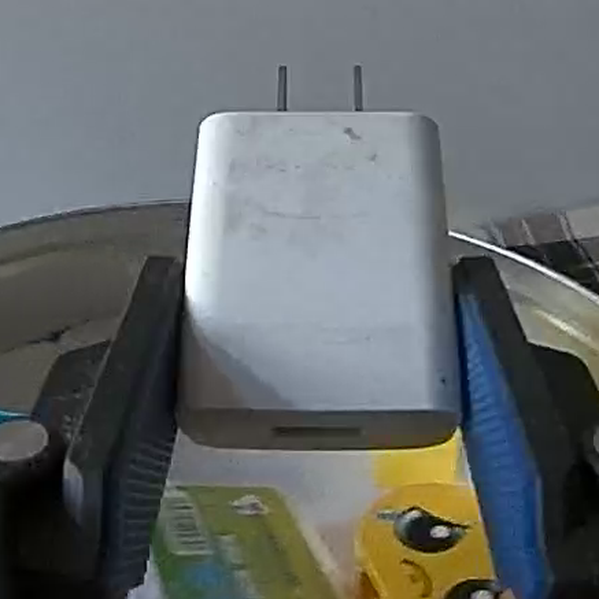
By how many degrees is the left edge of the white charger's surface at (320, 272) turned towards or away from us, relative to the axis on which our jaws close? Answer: away from us by 1 degree
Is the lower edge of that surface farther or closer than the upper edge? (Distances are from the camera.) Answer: closer
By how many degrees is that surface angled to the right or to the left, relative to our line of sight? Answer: 0 degrees
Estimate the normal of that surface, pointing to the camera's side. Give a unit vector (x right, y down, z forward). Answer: [-0.02, -0.37, -0.93]
